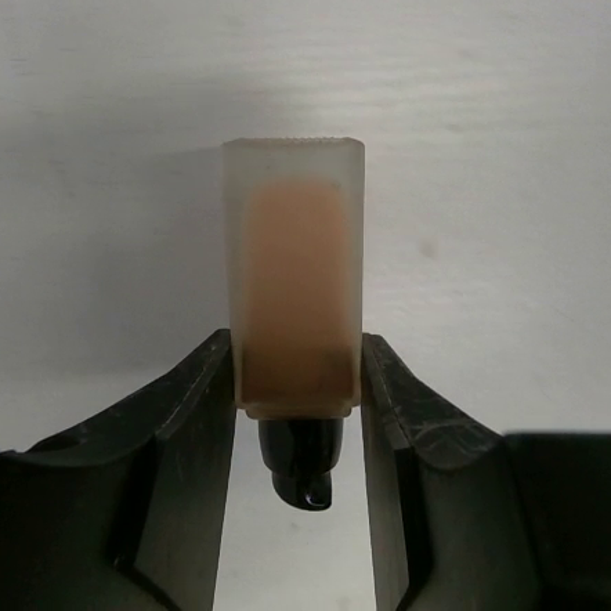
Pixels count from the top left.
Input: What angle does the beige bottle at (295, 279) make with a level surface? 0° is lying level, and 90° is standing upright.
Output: 5 degrees
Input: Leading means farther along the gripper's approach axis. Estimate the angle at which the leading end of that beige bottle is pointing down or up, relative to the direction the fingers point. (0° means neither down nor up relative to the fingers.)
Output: up by 49 degrees
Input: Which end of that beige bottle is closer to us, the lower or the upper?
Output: upper
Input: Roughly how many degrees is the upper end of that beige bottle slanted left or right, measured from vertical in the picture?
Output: left by 3 degrees
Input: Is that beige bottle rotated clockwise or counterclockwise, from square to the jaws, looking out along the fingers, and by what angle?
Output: counterclockwise by 3 degrees
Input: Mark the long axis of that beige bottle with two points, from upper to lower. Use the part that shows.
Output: (288, 139) and (301, 419)
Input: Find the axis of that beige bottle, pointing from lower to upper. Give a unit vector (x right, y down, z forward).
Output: [-0.04, -0.98, -0.21]
